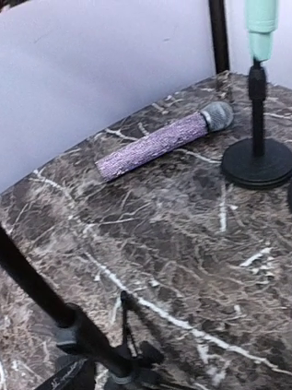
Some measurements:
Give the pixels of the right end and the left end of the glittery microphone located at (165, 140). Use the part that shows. (232, 109) and (100, 174)
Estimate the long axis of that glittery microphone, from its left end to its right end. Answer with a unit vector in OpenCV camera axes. x=0.86, y=-0.48, z=0.15
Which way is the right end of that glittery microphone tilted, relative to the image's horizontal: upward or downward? Up.
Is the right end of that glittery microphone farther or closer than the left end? Farther.
